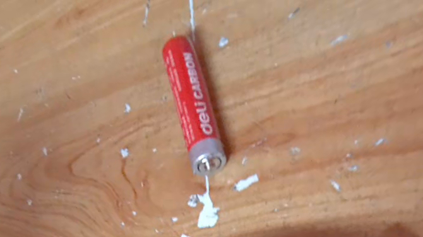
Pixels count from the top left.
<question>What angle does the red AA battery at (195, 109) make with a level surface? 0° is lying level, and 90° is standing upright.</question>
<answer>1 deg</answer>
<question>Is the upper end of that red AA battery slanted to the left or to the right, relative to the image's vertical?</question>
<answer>Left</answer>
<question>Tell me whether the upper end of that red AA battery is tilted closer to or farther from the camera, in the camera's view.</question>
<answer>Farther</answer>
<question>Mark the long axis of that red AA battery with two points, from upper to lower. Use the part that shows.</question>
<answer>(176, 36) and (211, 174)</answer>
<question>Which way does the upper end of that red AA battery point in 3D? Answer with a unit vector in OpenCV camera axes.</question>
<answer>[-0.24, -0.80, 0.55]</answer>
